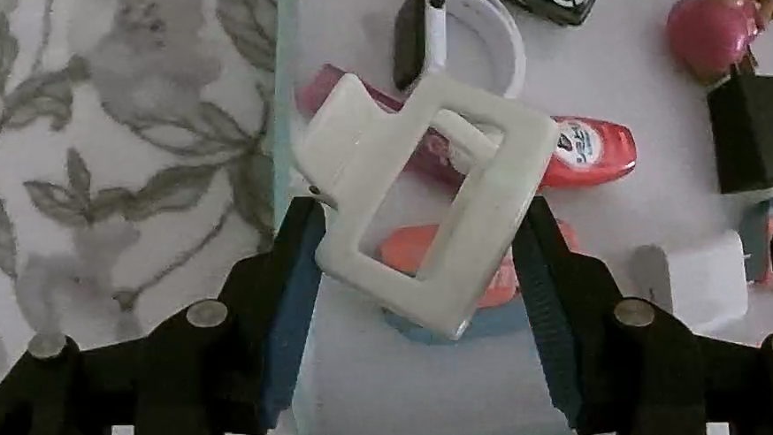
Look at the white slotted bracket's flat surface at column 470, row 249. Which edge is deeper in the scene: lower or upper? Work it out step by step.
Normal (right, down, forward): [-0.16, -0.31, -0.94]
Result: Upper
